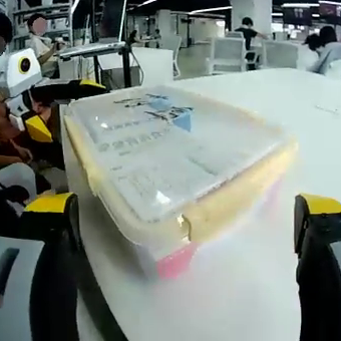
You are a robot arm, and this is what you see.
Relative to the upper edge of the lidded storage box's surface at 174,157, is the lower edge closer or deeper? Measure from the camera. Closer.
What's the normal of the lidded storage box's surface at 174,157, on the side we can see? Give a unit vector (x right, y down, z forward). x=-0.02, y=-0.78, z=-0.62
